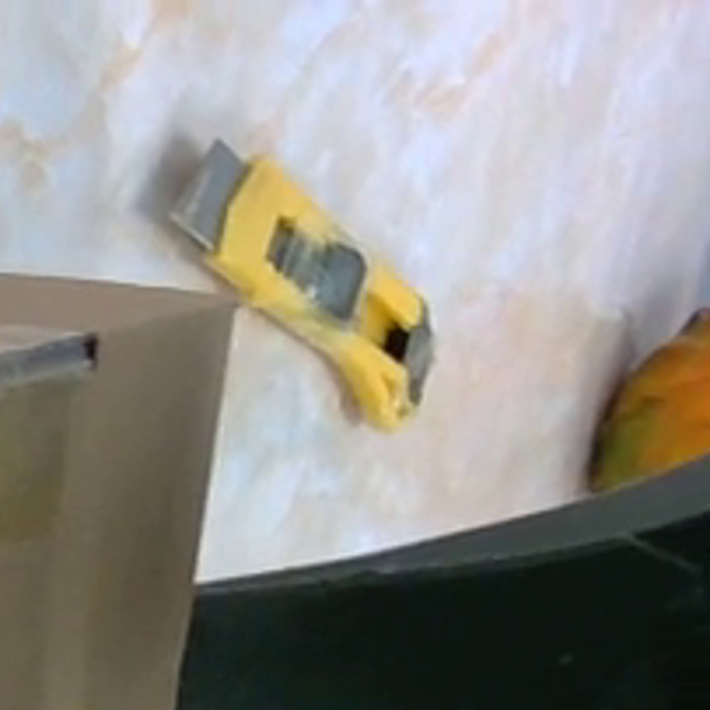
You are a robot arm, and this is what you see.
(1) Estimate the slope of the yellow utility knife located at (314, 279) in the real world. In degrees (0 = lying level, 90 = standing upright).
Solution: 0 degrees
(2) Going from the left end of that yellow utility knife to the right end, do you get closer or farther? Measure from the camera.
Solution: farther
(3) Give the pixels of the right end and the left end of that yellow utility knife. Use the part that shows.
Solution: (439, 392) and (192, 169)
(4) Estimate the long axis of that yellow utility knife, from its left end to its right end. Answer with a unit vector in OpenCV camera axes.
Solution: (0.31, 0.28, 0.91)
